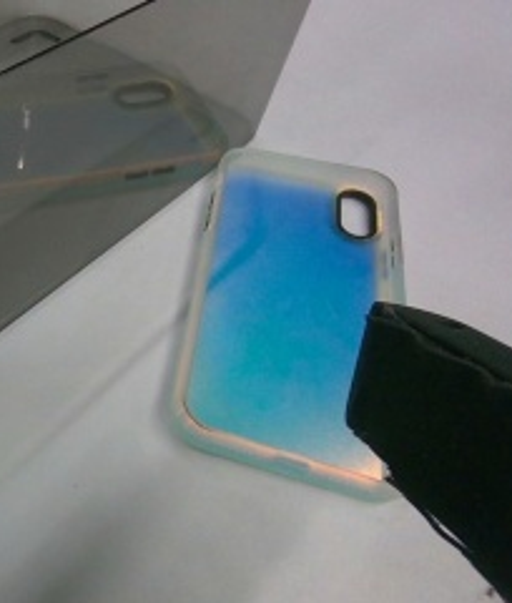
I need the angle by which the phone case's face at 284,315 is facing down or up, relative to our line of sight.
Up by 38°
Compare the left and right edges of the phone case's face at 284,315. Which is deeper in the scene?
Right
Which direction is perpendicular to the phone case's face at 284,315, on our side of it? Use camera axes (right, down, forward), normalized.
[0.31, -0.60, -0.74]
